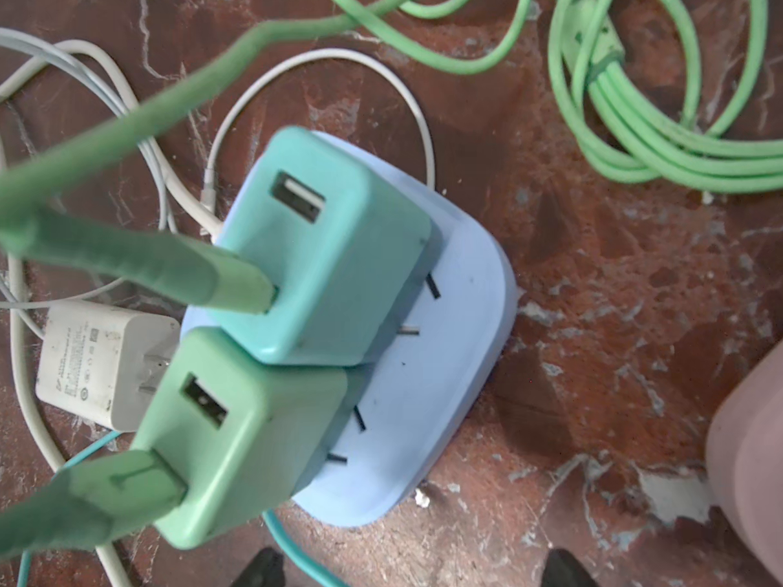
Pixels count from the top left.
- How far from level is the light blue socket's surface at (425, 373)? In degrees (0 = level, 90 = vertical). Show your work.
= Normal (right, down, forward): x=-0.40, y=-0.09, z=-0.91
Up: x=-0.42, y=-0.11, z=-0.90
Result: 2°
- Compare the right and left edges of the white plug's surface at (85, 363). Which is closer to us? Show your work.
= Normal (right, down, forward): x=-0.46, y=-0.13, z=-0.88
Result: Right
